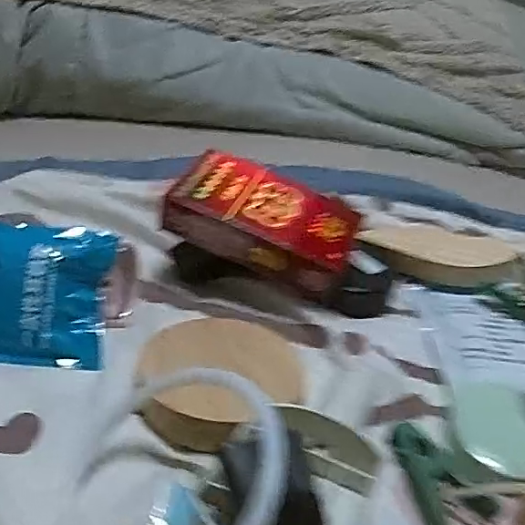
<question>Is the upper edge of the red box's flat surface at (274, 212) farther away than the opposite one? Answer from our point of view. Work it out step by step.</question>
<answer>Normal (right, down, forward): x=0.24, y=-0.68, z=-0.69
Result: yes</answer>
